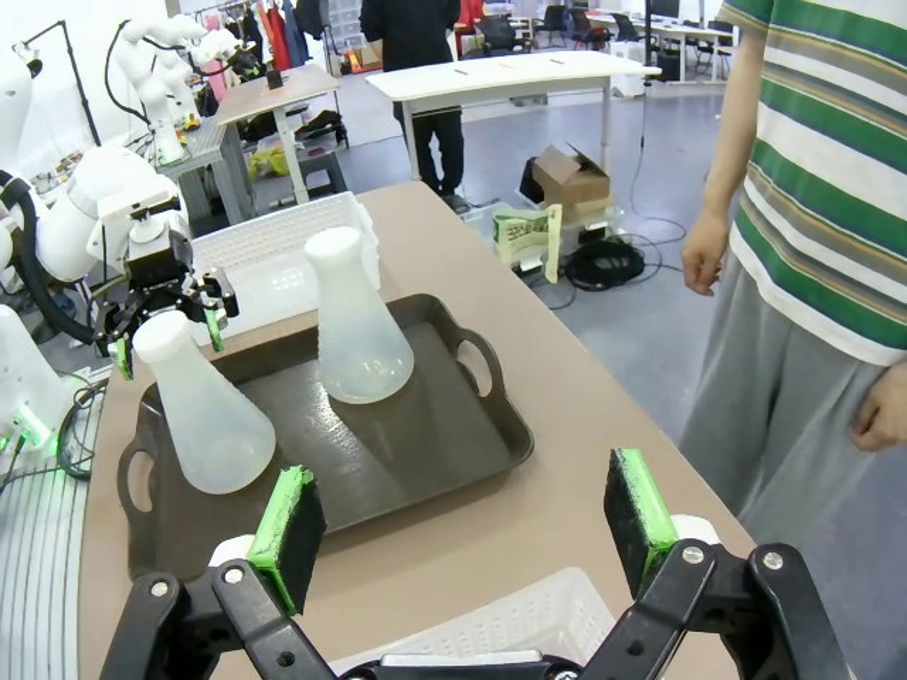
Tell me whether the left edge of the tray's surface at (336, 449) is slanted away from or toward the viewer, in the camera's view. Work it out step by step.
Normal (right, down, forward): (-0.11, -0.76, -0.64)
Result: away
